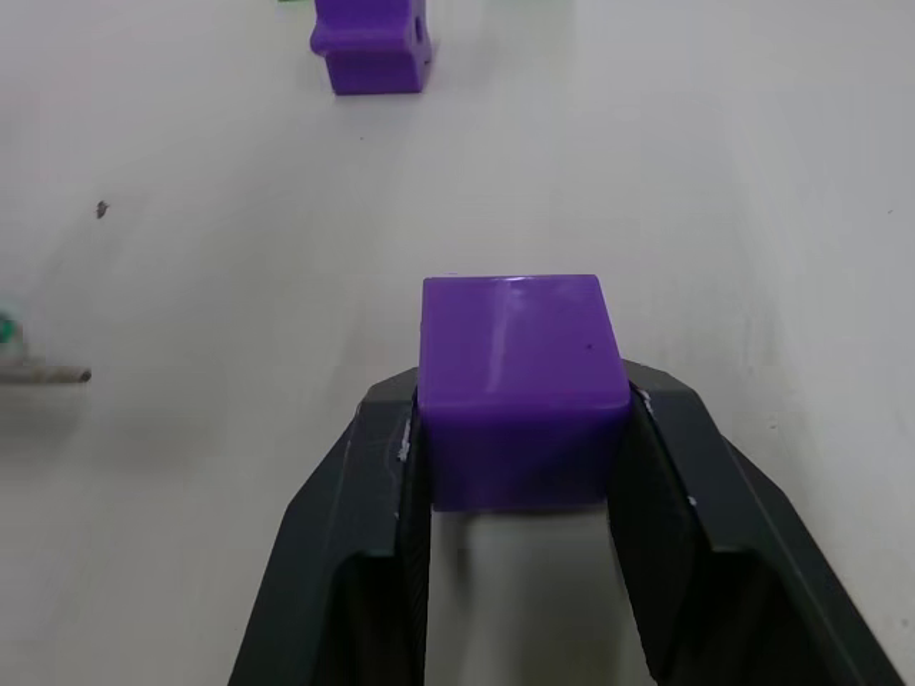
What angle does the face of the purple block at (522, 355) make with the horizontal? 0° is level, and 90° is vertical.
9 deg
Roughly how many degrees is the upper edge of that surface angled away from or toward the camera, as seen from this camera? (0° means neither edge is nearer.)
41 deg away from the camera
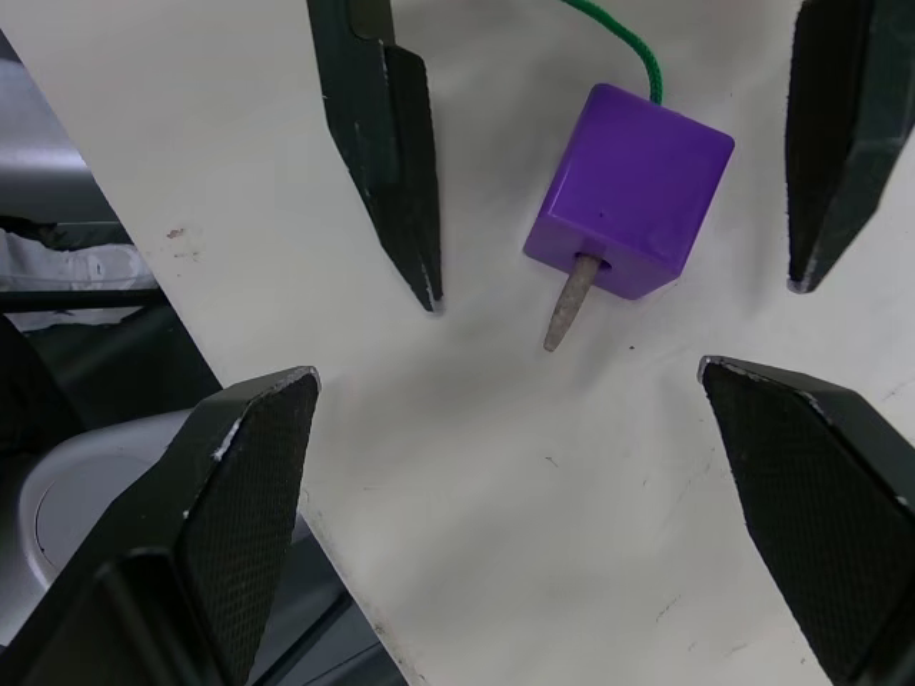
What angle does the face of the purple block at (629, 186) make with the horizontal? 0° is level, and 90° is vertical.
1 deg
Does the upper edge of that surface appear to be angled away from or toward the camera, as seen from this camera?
Away from the camera
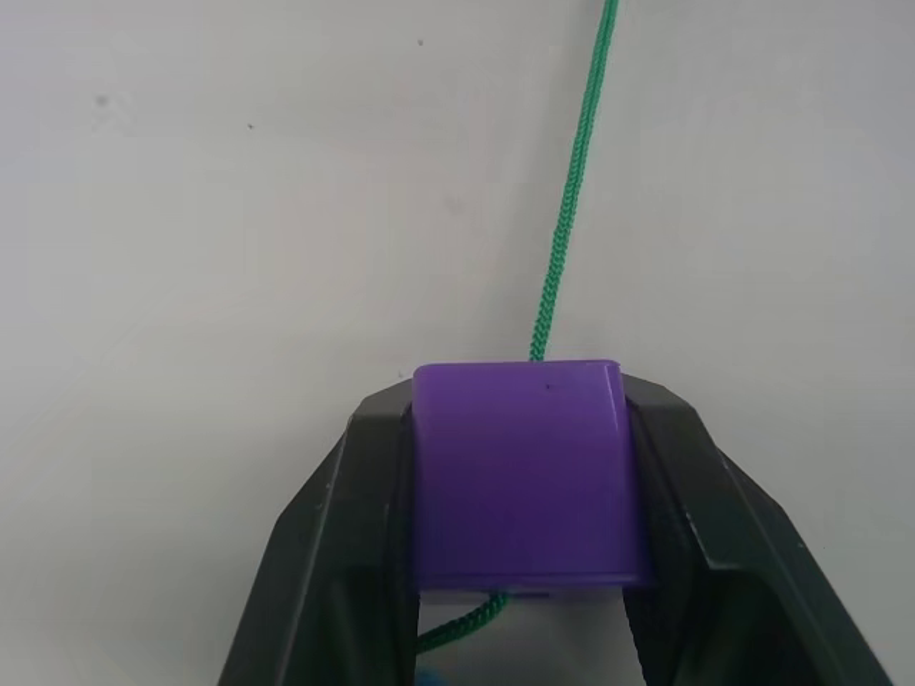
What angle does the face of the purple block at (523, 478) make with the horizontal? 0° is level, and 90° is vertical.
3 deg
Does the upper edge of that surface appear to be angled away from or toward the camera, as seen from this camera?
Away from the camera
